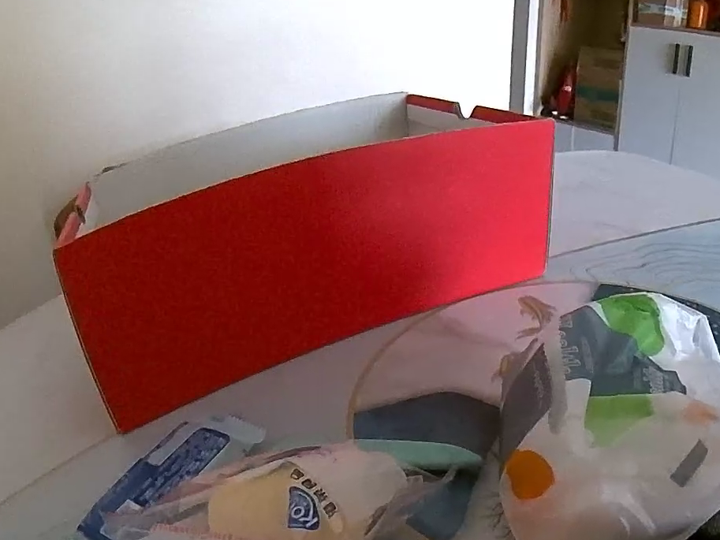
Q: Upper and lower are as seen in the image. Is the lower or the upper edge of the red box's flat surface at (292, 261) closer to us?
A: the upper edge
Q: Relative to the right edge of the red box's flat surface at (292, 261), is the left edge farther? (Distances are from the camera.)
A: no
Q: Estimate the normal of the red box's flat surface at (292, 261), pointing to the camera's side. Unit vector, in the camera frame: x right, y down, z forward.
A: x=0.37, y=0.35, z=-0.86
